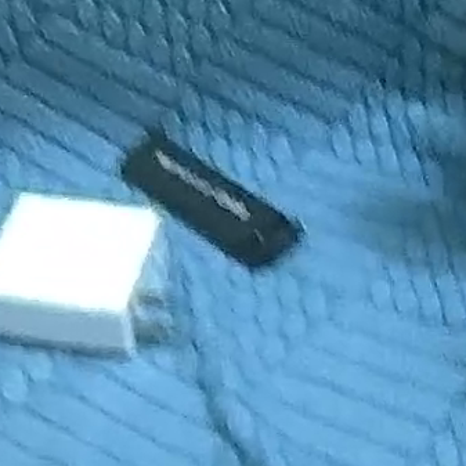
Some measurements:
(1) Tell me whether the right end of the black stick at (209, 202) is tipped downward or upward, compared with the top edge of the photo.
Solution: downward
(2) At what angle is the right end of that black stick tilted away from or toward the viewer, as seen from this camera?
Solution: 35 degrees toward the viewer
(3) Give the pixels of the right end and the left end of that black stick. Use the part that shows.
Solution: (289, 259) and (128, 146)
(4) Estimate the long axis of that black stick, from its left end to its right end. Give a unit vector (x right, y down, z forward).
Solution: x=0.69, y=0.49, z=-0.53
